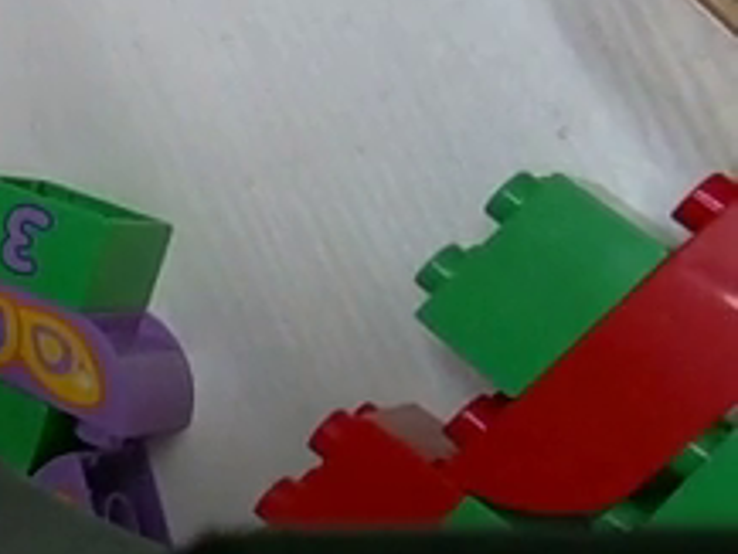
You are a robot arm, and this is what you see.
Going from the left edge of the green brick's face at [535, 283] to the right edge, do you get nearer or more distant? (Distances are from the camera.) nearer
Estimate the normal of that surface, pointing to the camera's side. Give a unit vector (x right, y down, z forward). [-0.28, -0.02, -0.96]
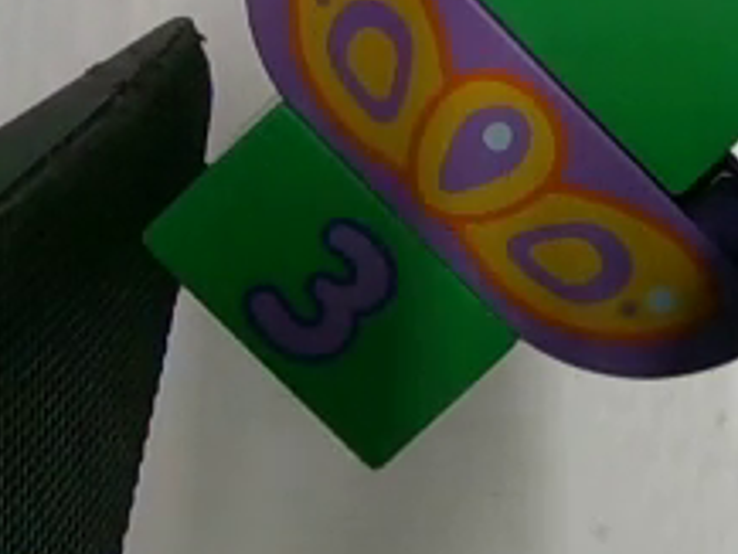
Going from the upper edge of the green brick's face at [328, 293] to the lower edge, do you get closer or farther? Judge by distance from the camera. farther
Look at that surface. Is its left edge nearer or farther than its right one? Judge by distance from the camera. farther
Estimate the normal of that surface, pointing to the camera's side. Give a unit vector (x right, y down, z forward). [-0.19, 0.39, -0.90]
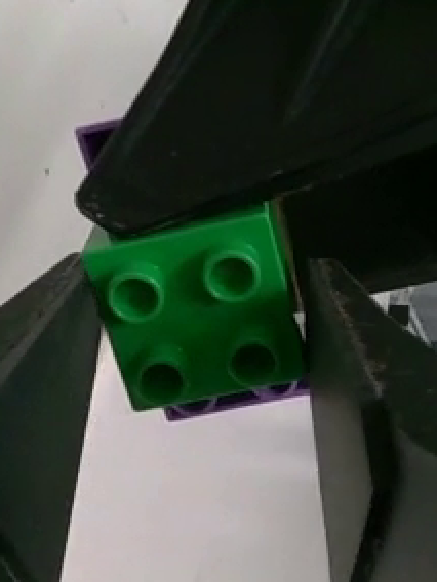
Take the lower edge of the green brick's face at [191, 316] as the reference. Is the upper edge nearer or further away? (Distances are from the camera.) nearer
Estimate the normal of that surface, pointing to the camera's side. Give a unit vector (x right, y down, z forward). [0.00, 0.41, -0.91]
